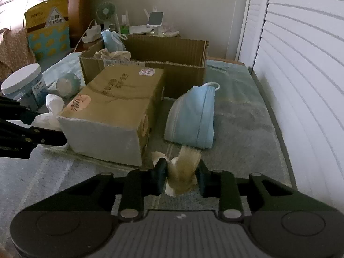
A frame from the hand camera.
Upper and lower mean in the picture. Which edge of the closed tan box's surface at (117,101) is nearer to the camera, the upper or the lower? lower
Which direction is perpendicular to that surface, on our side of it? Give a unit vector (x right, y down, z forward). (0.06, -0.71, -0.70)
